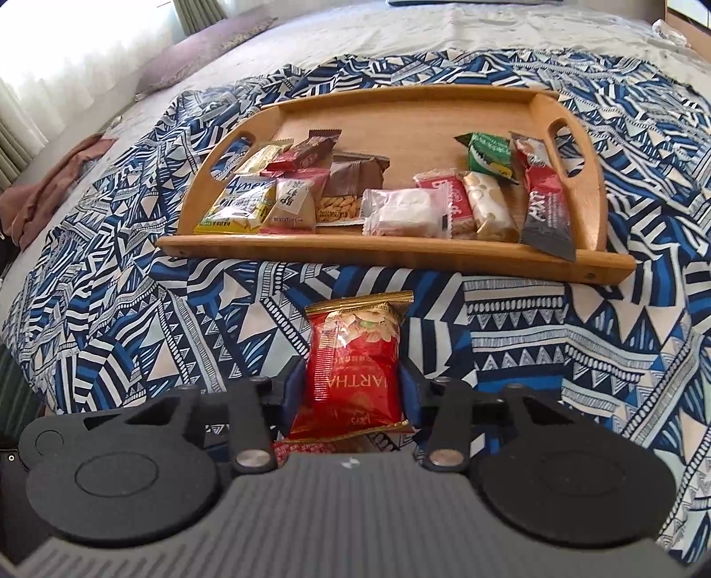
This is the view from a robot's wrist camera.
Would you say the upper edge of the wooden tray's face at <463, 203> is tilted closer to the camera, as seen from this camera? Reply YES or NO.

NO

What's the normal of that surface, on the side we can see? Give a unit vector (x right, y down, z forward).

x=-0.22, y=-0.62, z=-0.75

